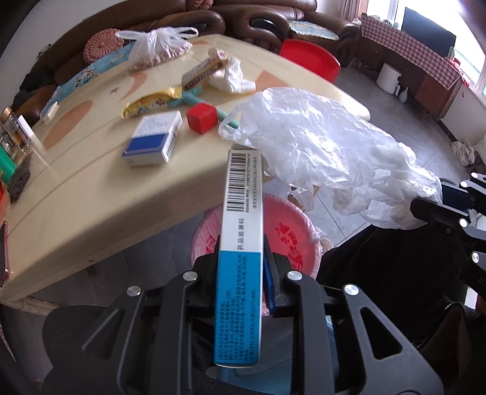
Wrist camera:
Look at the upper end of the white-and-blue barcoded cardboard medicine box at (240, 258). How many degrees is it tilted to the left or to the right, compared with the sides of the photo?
right by 2 degrees
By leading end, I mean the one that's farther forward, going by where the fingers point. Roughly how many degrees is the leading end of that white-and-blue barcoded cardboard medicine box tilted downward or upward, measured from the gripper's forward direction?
up by 43 degrees
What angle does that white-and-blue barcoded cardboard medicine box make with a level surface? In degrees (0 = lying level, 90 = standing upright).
2 degrees
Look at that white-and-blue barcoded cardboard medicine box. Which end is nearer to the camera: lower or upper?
lower
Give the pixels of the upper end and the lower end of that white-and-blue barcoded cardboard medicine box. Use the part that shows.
(243, 147) and (237, 367)
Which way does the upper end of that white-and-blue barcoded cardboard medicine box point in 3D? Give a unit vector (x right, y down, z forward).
[0.02, -0.86, 0.51]
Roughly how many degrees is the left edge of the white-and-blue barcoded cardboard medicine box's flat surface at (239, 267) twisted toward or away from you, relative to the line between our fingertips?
away by 1 degree
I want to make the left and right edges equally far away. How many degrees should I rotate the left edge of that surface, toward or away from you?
turn it toward me by 1 degree
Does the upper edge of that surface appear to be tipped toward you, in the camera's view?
no
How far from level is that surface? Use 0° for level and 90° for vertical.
2 degrees
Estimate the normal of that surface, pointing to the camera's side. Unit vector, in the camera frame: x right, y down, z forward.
[0.00, -0.51, -0.86]
